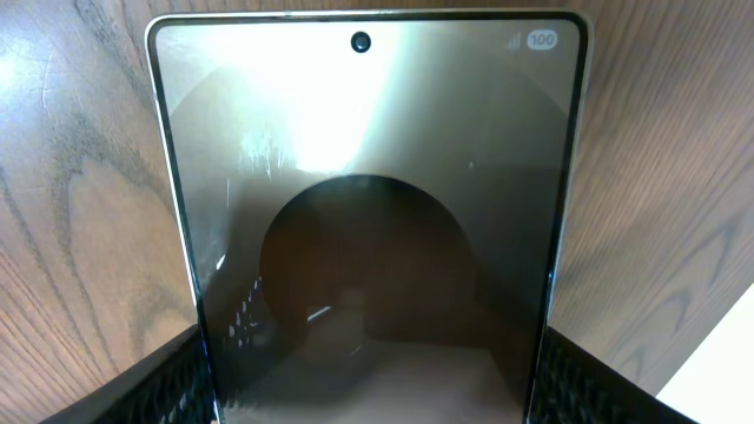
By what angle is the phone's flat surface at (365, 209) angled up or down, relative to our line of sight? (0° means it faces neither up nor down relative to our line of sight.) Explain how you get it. Normal (right, down, forward): [0.00, 0.31, -0.95]
Result: 18 deg down
